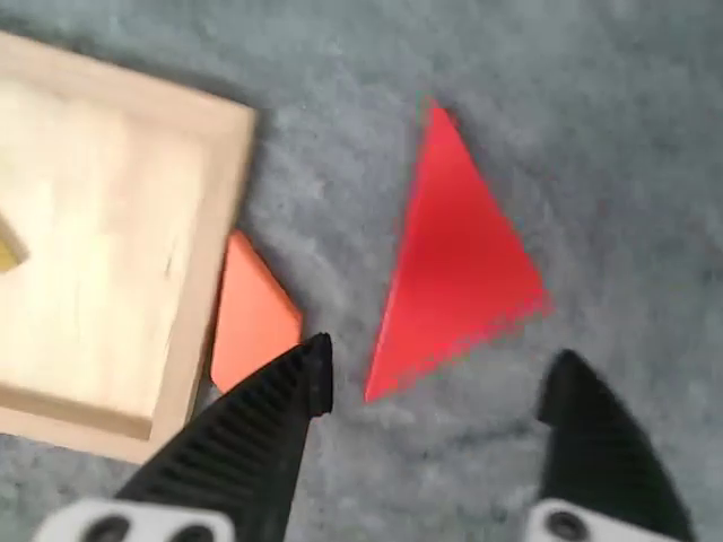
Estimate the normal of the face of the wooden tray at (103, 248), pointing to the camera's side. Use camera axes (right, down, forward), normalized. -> (0.03, 0.31, -0.95)
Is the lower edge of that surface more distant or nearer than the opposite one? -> more distant
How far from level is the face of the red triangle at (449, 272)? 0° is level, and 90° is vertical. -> 2°
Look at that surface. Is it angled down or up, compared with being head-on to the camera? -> down
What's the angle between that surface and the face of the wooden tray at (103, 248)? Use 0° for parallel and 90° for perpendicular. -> 2°
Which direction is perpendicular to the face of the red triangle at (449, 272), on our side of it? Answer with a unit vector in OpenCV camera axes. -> (0.01, 0.33, -0.95)
